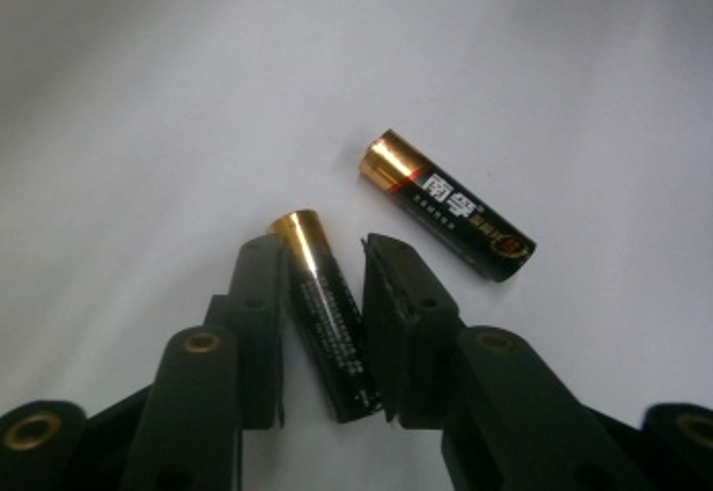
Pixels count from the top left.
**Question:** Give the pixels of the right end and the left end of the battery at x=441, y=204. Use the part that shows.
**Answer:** x=518, y=268 and x=370, y=146

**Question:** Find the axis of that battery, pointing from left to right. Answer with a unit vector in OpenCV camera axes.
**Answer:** (0.75, 0.66, -0.05)

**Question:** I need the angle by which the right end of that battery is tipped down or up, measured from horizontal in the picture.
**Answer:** down by 40°

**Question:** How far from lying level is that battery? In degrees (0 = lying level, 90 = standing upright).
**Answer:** 1°

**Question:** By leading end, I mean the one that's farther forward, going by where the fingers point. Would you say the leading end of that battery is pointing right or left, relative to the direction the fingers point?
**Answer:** left

